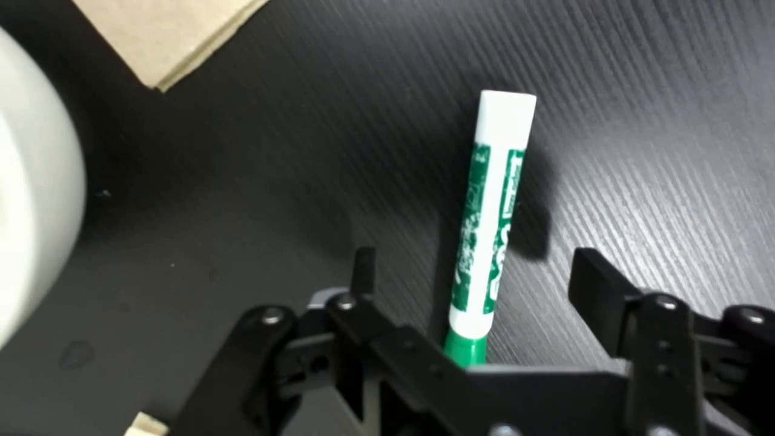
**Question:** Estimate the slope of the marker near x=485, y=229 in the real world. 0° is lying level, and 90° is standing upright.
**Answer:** 1 degree

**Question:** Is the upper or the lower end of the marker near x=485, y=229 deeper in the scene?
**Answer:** The lower end

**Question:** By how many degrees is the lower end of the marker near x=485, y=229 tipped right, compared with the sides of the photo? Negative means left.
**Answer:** -9

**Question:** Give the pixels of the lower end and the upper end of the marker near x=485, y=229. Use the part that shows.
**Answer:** x=462, y=366 and x=508, y=91

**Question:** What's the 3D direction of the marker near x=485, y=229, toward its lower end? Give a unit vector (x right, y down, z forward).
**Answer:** (-0.08, 0.94, 0.32)

